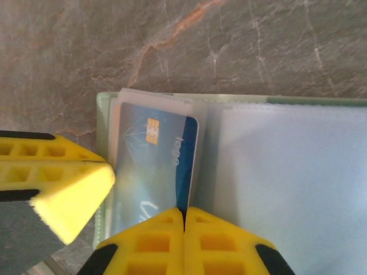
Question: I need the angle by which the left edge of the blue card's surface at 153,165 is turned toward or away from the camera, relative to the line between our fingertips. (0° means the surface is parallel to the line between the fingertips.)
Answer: Away by 42°.

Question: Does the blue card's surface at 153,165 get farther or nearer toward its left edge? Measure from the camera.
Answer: Farther.

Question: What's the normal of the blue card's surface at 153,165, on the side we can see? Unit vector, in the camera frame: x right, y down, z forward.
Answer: [-0.67, 0.04, -0.74]

